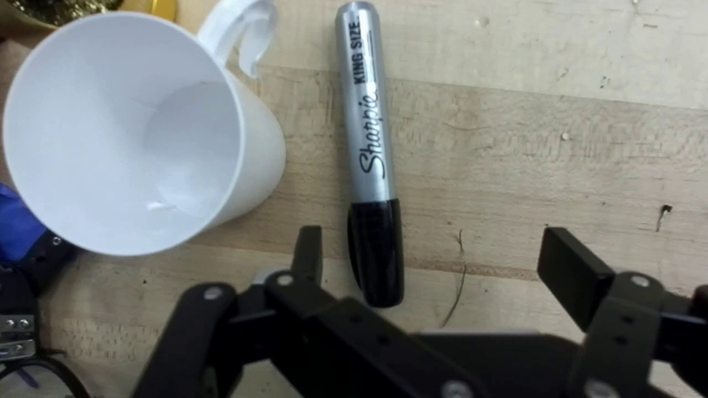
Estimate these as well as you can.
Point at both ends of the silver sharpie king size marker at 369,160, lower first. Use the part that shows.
379,307 and 358,1
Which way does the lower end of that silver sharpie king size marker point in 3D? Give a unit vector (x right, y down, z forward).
(0.07, 1.00, 0.06)
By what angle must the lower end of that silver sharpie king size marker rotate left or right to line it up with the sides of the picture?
turn it 4° left
